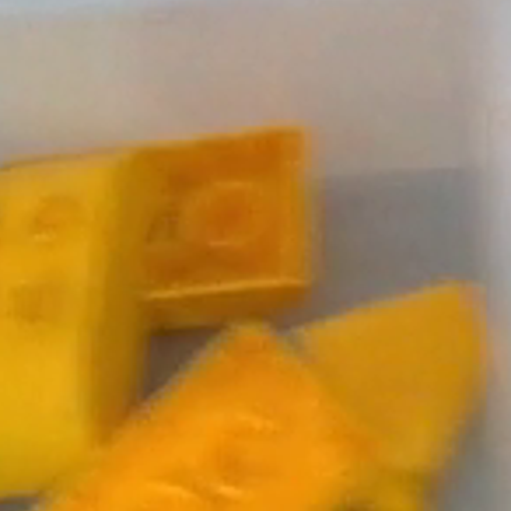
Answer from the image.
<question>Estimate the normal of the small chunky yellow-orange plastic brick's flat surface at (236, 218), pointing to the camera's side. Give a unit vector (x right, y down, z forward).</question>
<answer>x=-0.24, y=-0.27, z=-0.93</answer>
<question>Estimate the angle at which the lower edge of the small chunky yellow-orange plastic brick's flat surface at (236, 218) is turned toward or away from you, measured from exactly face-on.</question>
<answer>18° toward.</answer>
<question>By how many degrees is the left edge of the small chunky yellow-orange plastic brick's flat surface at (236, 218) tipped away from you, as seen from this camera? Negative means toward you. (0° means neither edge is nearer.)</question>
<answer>15</answer>
